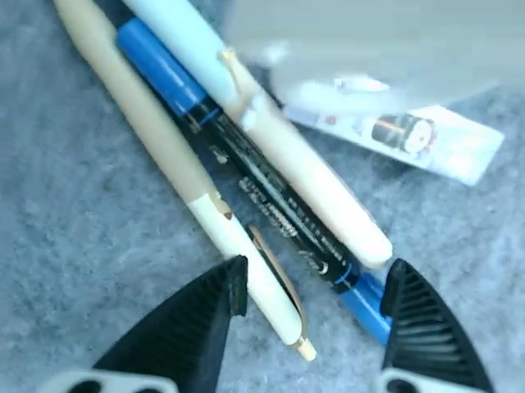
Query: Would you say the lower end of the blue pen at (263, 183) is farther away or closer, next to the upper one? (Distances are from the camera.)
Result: farther away
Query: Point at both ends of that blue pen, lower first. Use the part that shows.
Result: (398, 332) and (122, 26)
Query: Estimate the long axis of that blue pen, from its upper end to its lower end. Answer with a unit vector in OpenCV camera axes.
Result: x=0.65, y=0.71, z=0.28
